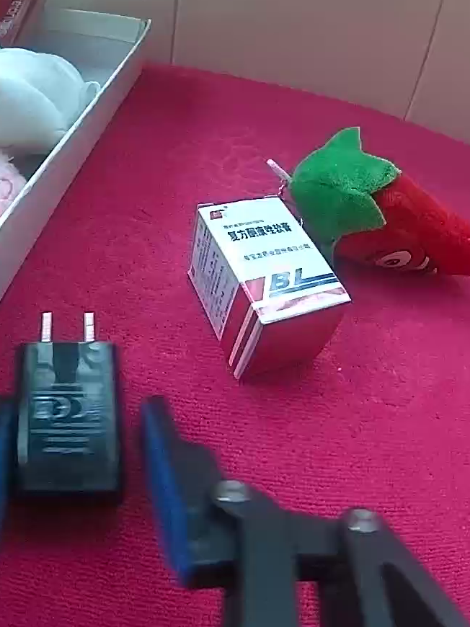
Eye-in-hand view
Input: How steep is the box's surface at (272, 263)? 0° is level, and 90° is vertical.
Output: 3°
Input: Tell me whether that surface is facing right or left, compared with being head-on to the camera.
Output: right
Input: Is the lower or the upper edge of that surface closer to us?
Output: lower
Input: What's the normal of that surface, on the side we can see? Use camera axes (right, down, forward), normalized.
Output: x=0.22, y=-0.59, z=-0.78
